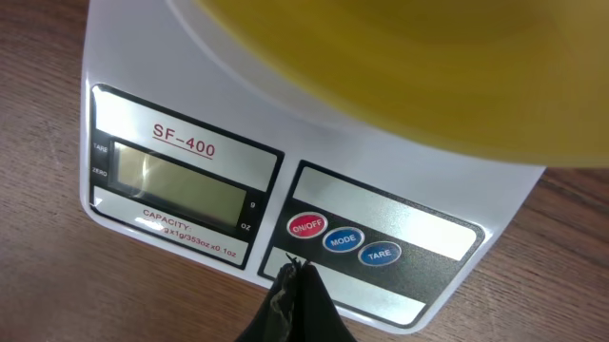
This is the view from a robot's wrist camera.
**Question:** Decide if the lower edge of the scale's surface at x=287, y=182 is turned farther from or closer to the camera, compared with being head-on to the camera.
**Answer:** Farther.

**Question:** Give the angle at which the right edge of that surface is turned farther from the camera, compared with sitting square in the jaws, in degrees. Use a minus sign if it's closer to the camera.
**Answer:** -8

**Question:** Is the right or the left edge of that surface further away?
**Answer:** Left.

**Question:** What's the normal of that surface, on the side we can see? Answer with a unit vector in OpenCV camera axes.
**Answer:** x=-0.14, y=0.40, z=-0.91

